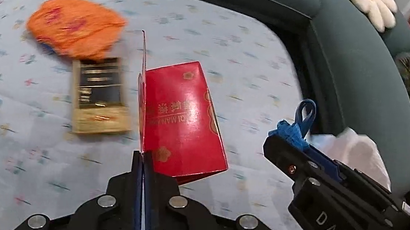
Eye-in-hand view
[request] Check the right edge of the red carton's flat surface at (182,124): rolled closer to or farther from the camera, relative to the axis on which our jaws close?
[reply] closer
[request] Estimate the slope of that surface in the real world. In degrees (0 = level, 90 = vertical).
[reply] 23°
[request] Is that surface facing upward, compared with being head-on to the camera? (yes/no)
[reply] yes
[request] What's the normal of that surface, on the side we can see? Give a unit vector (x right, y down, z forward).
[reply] [0.00, -0.48, -0.88]
